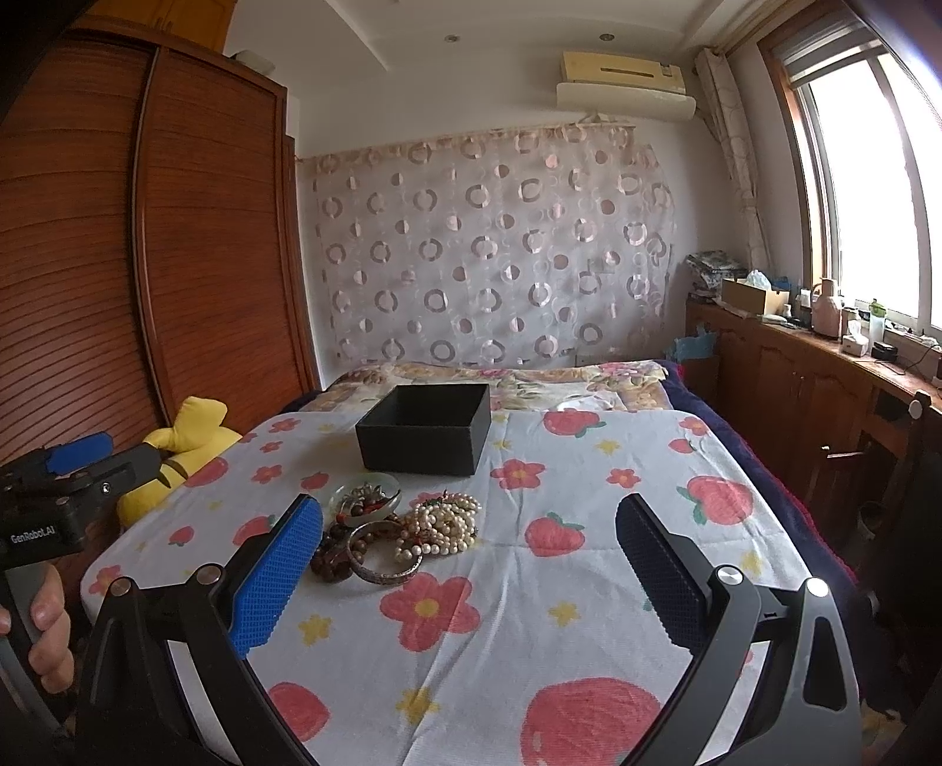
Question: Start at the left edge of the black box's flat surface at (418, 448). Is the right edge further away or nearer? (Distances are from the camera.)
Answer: Nearer

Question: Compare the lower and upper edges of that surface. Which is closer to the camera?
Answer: Upper

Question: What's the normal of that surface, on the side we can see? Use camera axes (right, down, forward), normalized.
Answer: x=-0.19, y=0.34, z=-0.92

